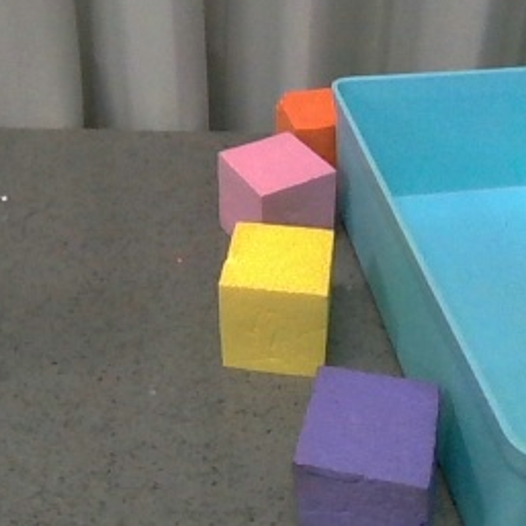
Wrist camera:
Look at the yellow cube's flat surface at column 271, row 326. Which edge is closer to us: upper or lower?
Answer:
Upper
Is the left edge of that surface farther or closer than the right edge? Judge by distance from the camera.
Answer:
Farther
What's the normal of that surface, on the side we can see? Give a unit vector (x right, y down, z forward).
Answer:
[-0.14, 0.63, -0.77]
